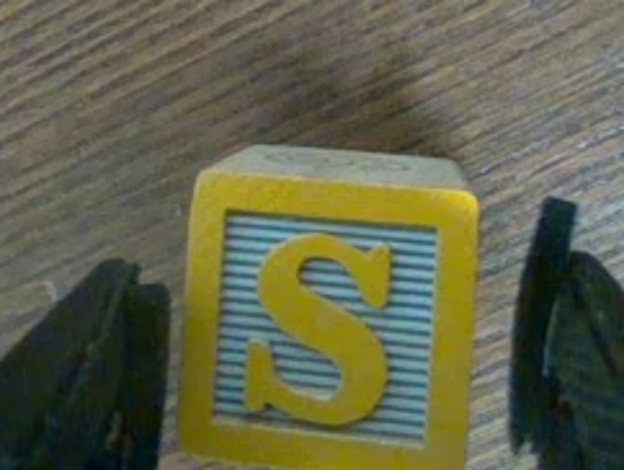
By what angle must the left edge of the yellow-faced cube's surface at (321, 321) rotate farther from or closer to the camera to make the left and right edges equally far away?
turn it closer to the camera by 5°
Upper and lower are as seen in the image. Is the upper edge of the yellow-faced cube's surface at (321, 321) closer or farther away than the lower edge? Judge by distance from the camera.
closer
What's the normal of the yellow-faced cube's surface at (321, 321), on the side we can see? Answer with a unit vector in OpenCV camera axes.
x=-0.09, y=0.19, z=-0.98
